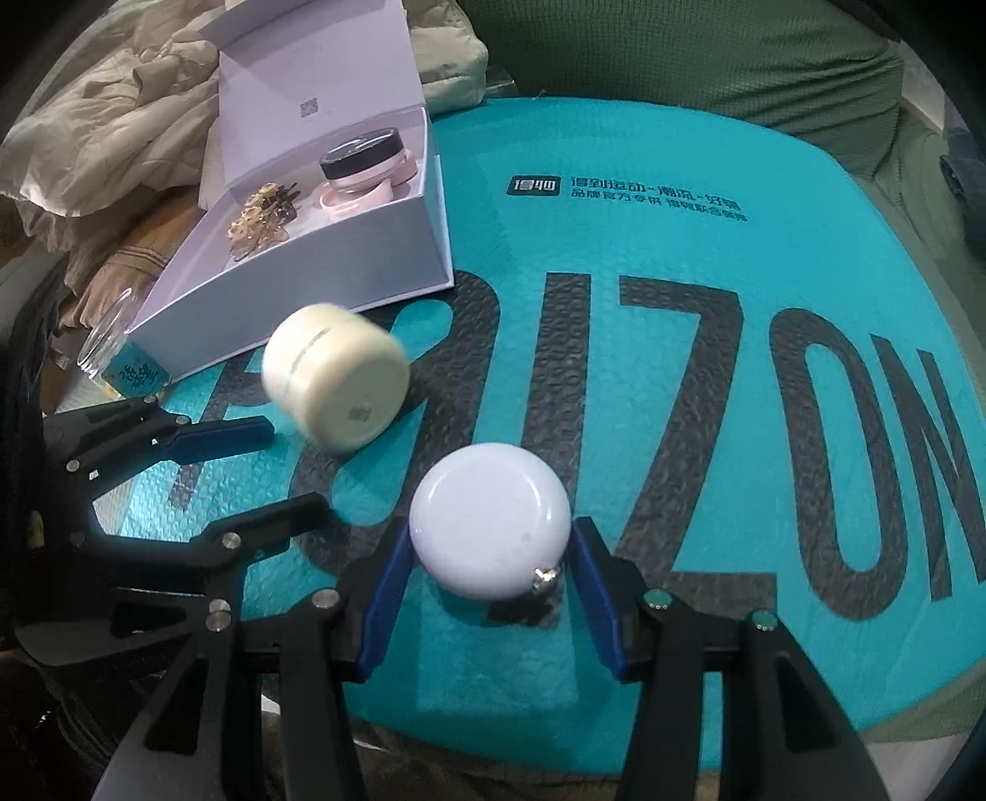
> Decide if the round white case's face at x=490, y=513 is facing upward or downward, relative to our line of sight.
Up
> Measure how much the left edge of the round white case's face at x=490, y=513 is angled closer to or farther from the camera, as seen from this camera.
Farther by 6 degrees
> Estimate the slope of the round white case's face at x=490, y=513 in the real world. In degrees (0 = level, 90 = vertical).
4 degrees
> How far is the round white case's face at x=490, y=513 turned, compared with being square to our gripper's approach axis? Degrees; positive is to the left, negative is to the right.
8
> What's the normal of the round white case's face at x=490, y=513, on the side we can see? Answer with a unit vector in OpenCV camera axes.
x=-0.09, y=-0.54, z=-0.84
